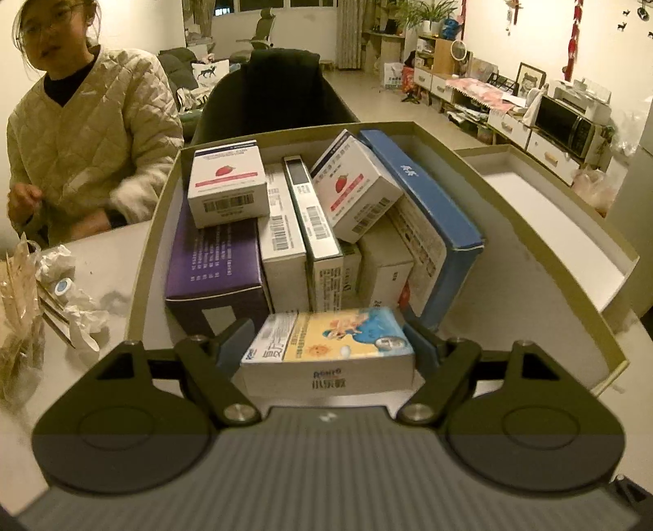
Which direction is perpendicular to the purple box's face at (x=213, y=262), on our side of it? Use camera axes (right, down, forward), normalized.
[0.01, -0.64, -0.77]

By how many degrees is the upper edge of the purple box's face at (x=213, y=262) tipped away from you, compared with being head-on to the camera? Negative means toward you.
42

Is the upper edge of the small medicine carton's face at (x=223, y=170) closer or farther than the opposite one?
farther

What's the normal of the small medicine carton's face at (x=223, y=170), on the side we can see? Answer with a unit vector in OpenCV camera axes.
[0.07, -0.66, -0.75]

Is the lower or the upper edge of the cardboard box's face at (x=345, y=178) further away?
upper

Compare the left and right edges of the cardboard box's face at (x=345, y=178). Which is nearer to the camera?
right

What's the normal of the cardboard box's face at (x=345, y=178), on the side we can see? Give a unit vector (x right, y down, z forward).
[-0.73, -0.27, -0.63]

